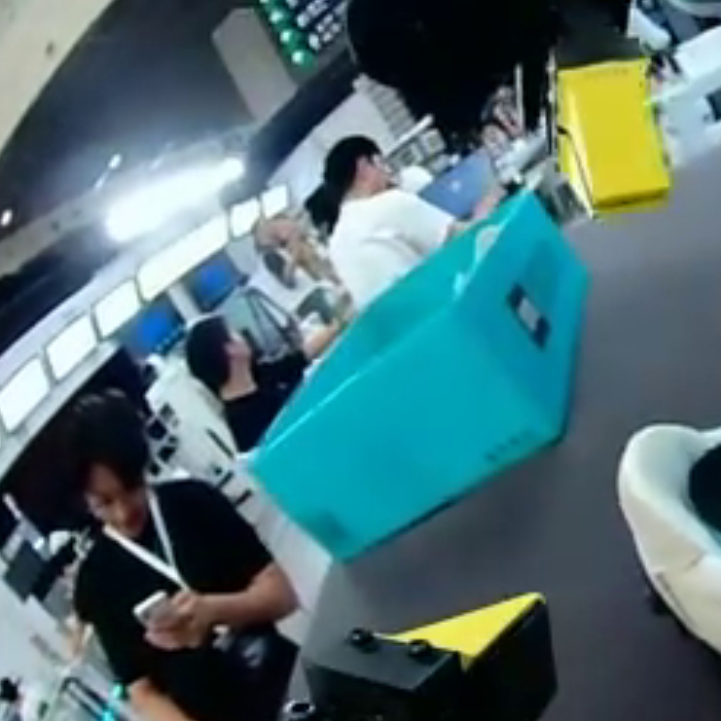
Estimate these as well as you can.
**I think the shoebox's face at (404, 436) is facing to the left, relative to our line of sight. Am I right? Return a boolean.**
True

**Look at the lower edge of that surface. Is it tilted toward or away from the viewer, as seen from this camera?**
Away from the viewer

